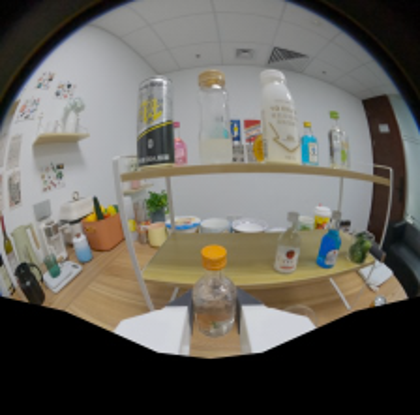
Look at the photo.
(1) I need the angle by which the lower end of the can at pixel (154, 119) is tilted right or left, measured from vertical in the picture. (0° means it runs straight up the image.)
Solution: 1 degree left
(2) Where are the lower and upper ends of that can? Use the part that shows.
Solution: (155, 163) and (157, 76)
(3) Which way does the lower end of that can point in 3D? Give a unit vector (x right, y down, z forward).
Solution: [0.03, 0.97, 0.24]
